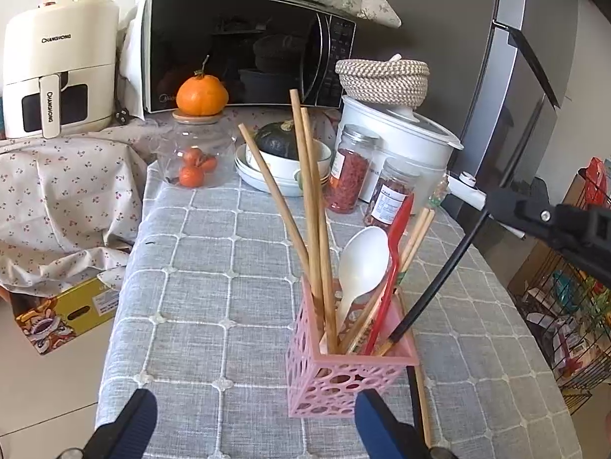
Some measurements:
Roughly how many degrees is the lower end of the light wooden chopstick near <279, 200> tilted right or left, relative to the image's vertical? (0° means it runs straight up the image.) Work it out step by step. Ends: lower <314, 279>; upper <241, 123>
Result: 25 deg right
